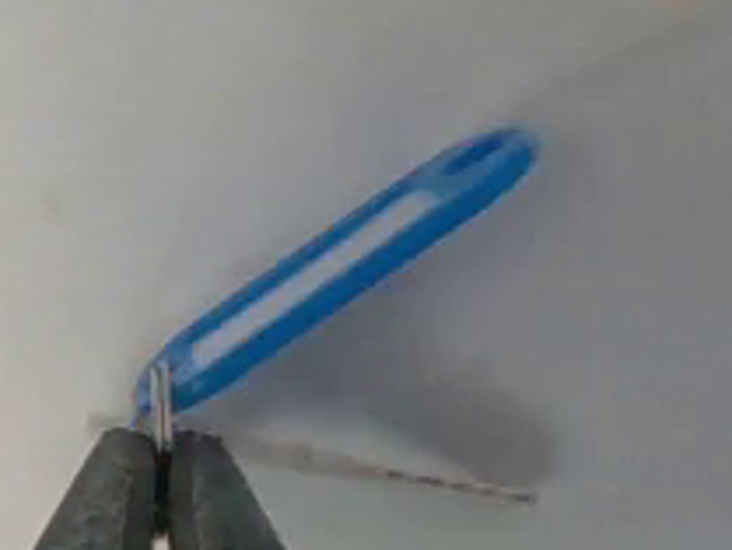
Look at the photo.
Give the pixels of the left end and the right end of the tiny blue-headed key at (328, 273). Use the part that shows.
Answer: (131, 409) and (530, 133)
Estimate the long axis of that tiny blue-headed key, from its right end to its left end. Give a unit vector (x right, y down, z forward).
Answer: x=-0.82, y=0.57, z=0.00
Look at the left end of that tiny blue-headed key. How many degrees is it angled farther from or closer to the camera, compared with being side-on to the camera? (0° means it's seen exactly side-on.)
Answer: Farther from the camera by 1 degree
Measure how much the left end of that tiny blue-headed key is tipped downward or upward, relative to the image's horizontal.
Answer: Downward by 35 degrees
